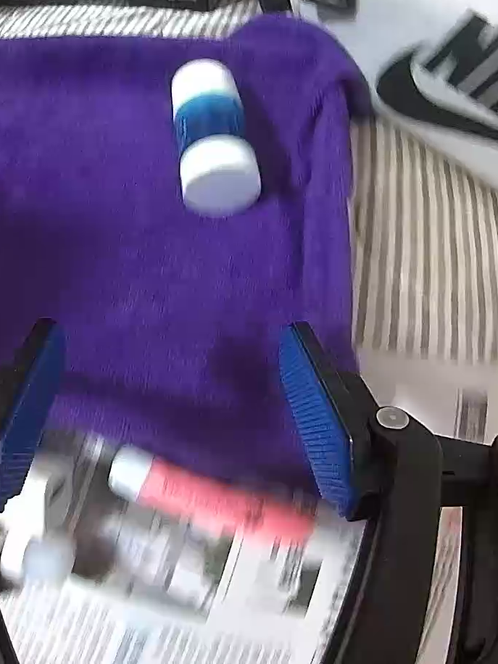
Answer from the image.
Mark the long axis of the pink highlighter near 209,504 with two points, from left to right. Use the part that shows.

109,467 and 312,532

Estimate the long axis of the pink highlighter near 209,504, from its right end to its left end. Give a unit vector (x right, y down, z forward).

(-0.96, -0.29, 0.05)

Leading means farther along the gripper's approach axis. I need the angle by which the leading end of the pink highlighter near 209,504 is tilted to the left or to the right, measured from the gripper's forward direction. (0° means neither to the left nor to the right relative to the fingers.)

70° to the left

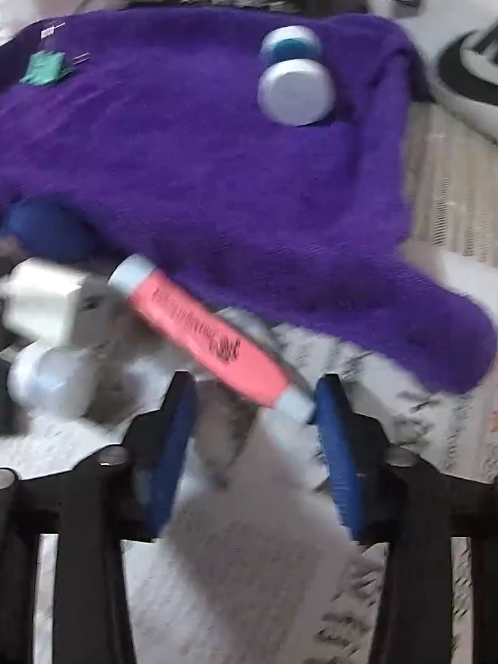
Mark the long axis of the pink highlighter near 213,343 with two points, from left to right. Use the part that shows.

118,266 and 312,417

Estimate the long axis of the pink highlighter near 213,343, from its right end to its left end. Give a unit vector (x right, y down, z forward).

(-0.79, -0.59, 0.19)

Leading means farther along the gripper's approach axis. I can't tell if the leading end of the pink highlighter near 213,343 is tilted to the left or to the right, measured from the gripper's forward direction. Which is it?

to the left

